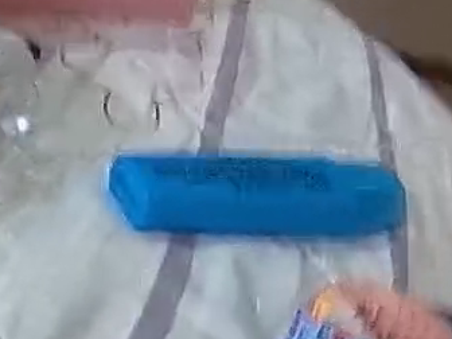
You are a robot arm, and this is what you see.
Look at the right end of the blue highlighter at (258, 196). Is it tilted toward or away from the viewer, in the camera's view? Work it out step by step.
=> Ends: right (405, 203); left (108, 194)
Axis, left to right (right, down, forward): [0.80, 0.01, 0.61]
Result: Away
